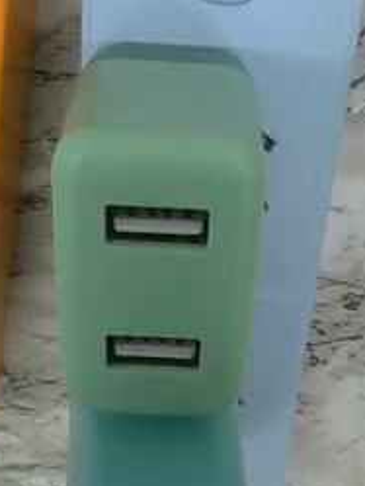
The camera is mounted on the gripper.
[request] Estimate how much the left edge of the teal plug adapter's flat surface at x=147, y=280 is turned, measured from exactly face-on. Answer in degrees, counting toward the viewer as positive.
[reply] -2
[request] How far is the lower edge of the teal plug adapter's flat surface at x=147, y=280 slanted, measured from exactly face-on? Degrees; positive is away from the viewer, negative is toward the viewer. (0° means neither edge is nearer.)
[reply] 26
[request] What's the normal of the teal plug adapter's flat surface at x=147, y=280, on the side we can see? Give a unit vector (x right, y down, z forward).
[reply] (0.00, 0.40, -0.91)
